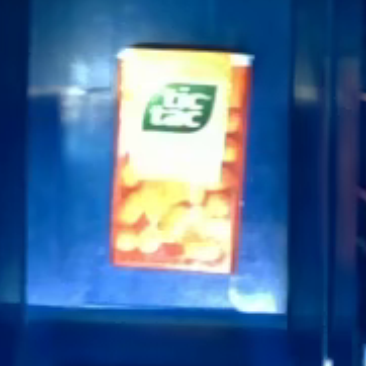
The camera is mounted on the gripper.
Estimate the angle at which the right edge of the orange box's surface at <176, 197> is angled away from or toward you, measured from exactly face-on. toward by 3°
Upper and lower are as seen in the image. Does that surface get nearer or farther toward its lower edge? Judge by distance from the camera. farther
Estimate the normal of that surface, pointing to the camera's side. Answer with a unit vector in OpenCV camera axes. [-0.04, 0.15, -0.99]
